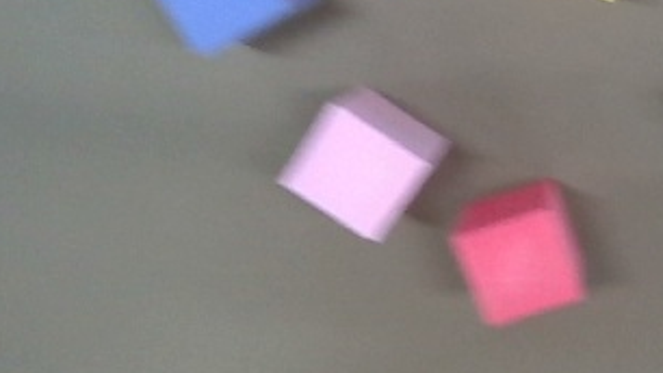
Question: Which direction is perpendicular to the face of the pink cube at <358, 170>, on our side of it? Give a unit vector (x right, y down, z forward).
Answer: [-0.27, 0.28, -0.92]

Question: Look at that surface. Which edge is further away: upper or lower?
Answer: Lower.

